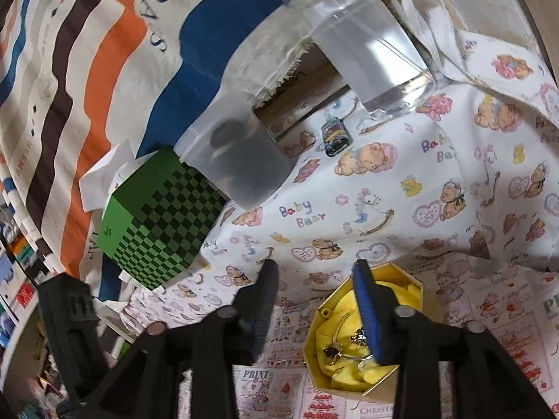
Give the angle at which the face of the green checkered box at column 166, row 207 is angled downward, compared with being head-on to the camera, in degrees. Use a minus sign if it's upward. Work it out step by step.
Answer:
Normal (right, down, forward): x=0.71, y=-0.44, z=-0.55
Result: -29
